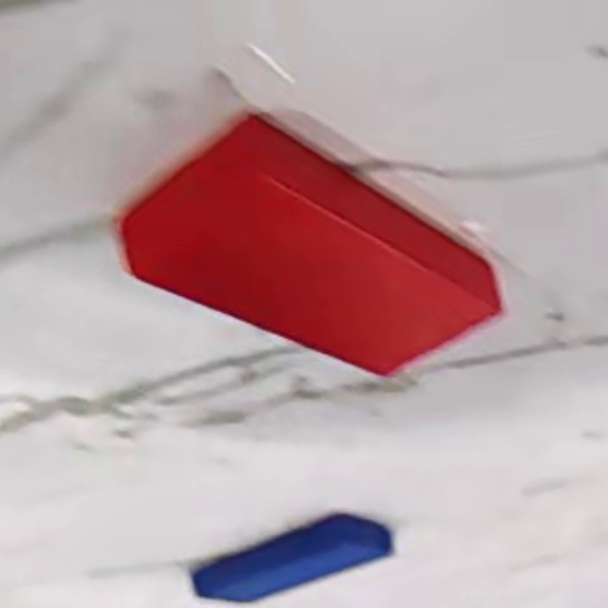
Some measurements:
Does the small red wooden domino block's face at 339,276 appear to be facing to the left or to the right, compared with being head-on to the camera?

to the right

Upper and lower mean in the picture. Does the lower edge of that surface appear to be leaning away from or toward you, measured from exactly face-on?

away from me

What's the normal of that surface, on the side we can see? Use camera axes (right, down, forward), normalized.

x=0.16, y=0.84, z=-0.52

